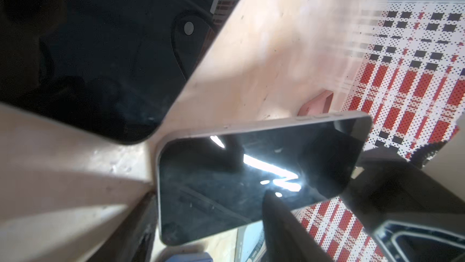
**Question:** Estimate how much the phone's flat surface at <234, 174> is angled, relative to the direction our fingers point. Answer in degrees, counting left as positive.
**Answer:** -18

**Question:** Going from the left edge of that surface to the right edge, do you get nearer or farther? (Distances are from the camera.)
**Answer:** Farther.

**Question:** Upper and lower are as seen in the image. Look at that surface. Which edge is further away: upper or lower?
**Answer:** Lower.

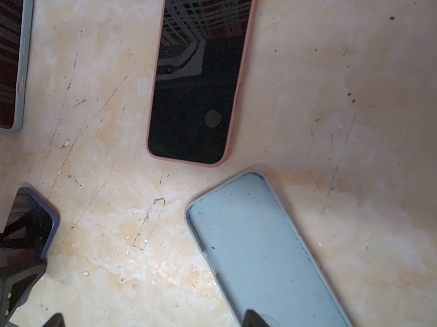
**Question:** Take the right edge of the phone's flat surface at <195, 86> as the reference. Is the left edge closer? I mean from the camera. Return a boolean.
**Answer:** False

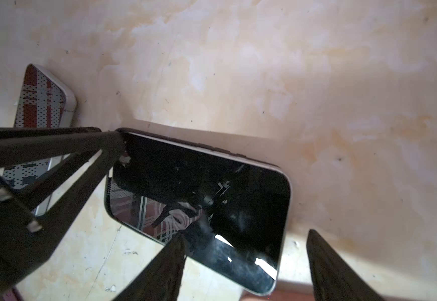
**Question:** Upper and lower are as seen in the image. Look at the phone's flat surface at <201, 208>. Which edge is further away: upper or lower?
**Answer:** Lower.

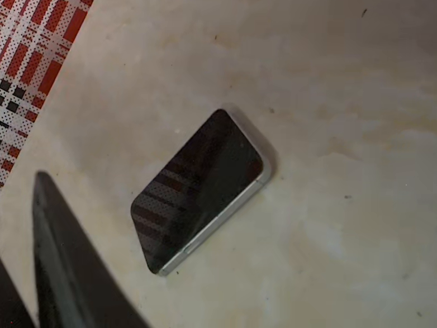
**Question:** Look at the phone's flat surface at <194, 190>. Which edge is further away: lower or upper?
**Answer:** Upper.

